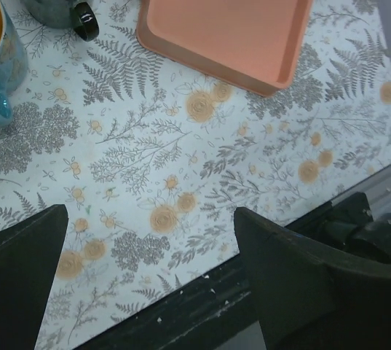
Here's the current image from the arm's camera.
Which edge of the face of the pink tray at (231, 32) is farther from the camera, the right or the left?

right

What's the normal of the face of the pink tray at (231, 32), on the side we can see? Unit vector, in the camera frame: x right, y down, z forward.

(0.40, 0.09, -0.91)

